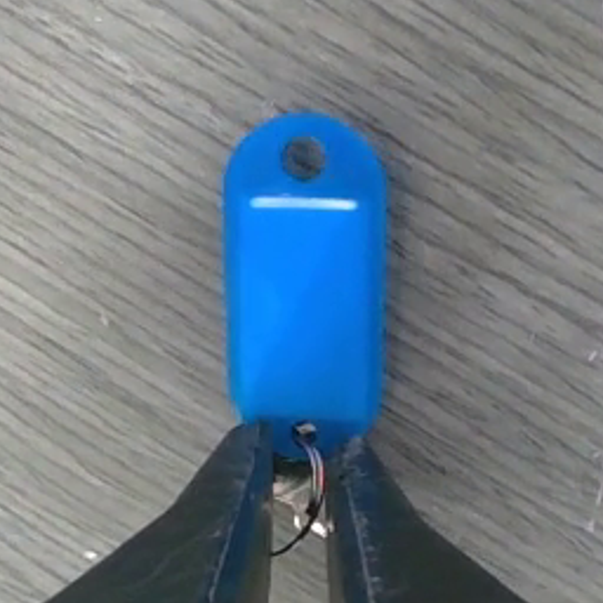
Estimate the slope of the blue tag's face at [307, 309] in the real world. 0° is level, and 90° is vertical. 7°
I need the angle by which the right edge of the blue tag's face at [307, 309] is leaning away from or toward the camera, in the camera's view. 5° toward
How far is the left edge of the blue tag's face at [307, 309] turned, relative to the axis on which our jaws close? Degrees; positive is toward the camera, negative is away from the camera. -4
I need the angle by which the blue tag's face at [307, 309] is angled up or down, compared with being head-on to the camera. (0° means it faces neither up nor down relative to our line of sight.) 18° down
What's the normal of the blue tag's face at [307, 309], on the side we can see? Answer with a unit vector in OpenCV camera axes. x=-0.09, y=0.31, z=-0.95
